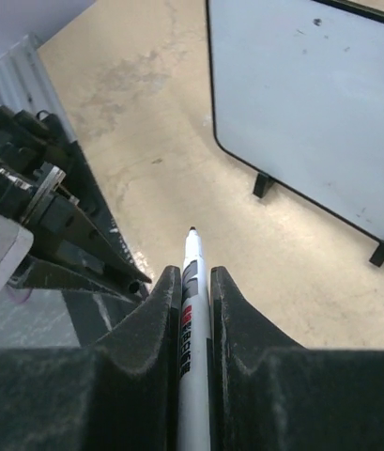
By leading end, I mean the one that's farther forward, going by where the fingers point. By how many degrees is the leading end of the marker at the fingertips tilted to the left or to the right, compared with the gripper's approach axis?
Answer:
1° left
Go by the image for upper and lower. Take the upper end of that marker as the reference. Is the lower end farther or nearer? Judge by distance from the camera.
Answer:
nearer
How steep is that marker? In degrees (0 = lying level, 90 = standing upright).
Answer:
48°
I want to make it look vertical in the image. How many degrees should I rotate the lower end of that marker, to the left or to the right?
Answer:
turn it 1° left
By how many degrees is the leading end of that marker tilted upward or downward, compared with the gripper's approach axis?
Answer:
26° down
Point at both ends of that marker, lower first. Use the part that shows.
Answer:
x=196, y=450 and x=193, y=227
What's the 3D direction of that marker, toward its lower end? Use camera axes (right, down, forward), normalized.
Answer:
(0.00, 0.34, -0.94)
